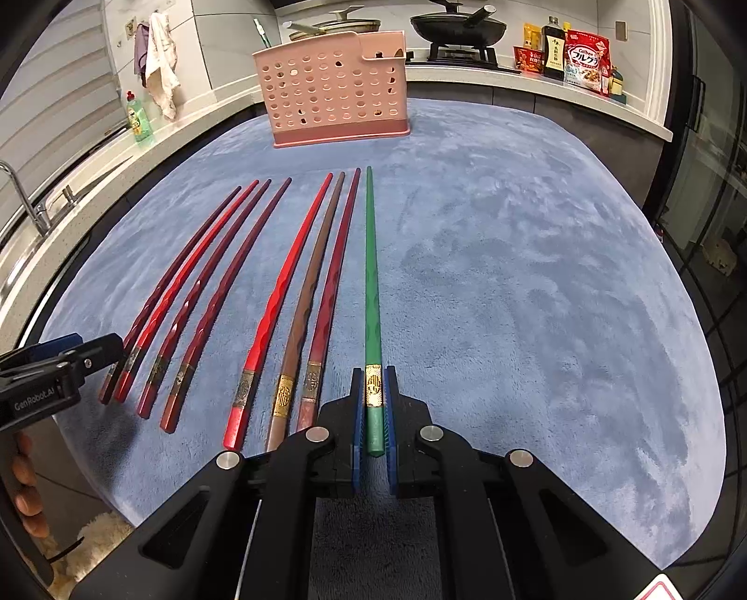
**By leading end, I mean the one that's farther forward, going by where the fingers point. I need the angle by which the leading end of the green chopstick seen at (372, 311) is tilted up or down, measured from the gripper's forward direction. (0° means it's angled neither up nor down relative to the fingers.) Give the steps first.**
Ends: upper (369, 166); lower (375, 456)
Axis, lower to upper (right, down, forward): (-0.02, -0.76, 0.66)
Fingers: (0.00, -0.23, 0.97)
Result: 36° up

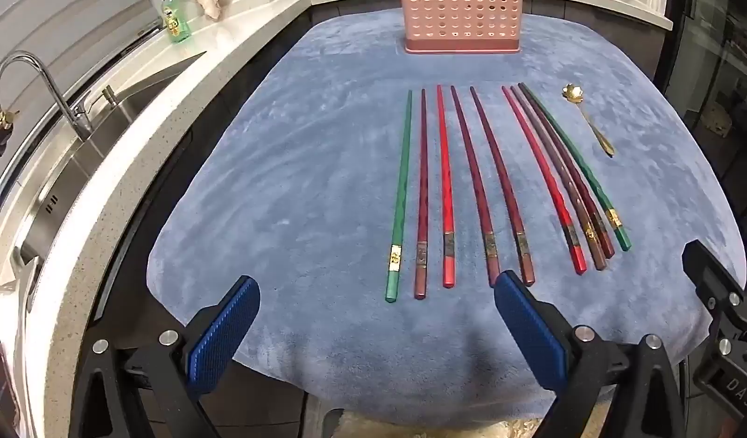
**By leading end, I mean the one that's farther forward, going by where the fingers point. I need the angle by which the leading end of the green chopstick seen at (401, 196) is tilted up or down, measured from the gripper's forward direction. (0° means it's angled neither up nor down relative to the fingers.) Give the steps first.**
Ends: upper (410, 90); lower (390, 302)
Axis, lower to upper (right, down, forward): (0.13, -0.83, 0.55)
Fingers: (-0.01, -0.36, 0.93)
Result: 36° up

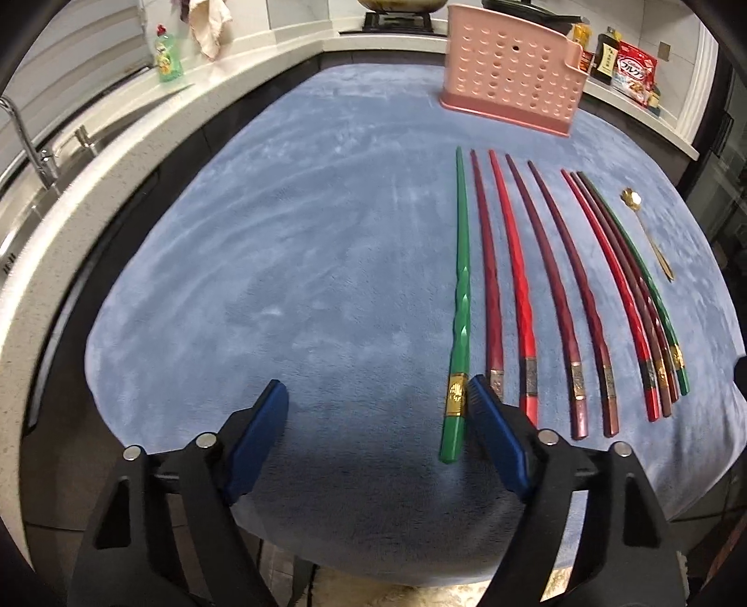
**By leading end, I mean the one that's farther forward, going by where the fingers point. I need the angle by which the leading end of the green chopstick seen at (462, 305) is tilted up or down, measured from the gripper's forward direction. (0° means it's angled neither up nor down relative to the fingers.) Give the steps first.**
Ends: upper (457, 147); lower (448, 463)
Axis, lower to upper (right, down, forward): (0.19, -0.84, 0.50)
Fingers: (-0.01, -0.27, 0.96)
Result: 44° up

